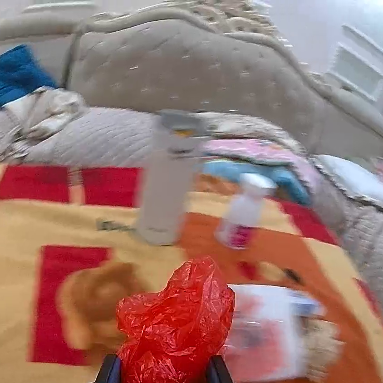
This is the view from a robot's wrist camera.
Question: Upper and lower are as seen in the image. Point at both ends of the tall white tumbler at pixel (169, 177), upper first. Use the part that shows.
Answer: (187, 111) and (152, 244)

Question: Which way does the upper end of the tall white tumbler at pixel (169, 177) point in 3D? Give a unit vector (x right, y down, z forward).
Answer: [0.27, -0.85, -0.45]

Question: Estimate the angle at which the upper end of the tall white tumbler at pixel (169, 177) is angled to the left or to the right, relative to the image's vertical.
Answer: 15 deg right

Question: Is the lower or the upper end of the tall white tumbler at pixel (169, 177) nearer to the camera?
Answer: Upper

